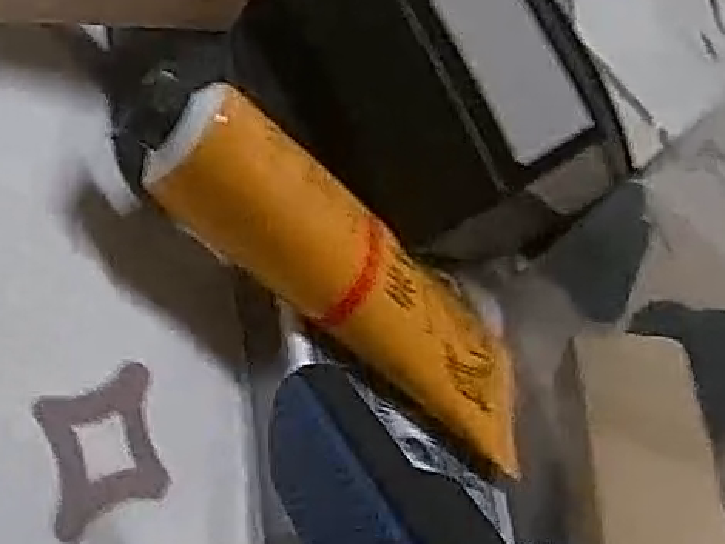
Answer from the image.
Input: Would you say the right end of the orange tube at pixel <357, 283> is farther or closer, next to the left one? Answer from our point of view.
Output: Farther
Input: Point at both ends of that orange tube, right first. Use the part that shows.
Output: <534, 447> and <172, 123>
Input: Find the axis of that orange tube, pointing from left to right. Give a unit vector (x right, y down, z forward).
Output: (0.66, 0.58, 0.48)
